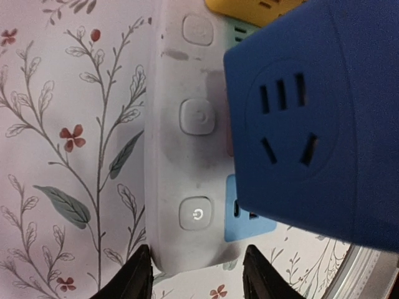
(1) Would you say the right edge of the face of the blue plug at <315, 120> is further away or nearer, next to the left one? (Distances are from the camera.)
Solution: nearer
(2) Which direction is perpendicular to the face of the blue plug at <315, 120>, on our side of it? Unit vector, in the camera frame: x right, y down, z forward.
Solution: [-0.89, 0.10, -0.45]
